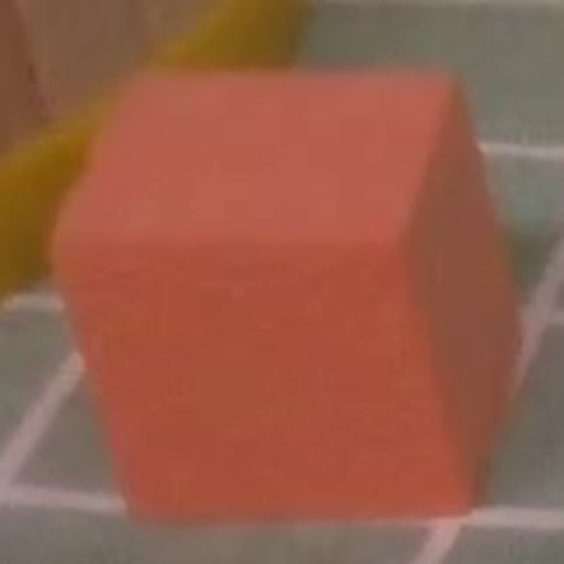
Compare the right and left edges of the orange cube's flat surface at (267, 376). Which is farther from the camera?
left
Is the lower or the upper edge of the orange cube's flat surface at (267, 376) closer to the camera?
upper
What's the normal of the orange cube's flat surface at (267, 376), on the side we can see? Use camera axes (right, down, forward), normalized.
x=-0.22, y=0.52, z=-0.82
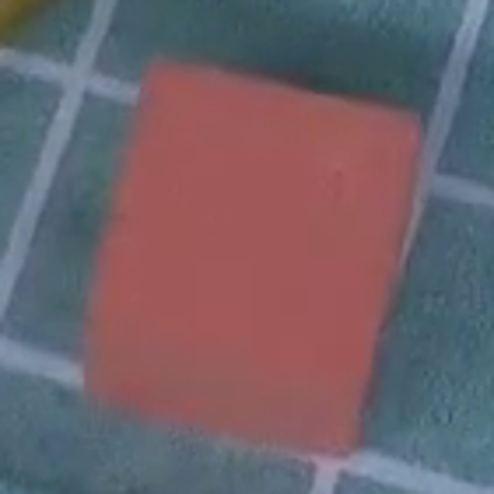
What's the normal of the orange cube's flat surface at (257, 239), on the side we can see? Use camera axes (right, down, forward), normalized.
x=0.00, y=-0.32, z=-0.95
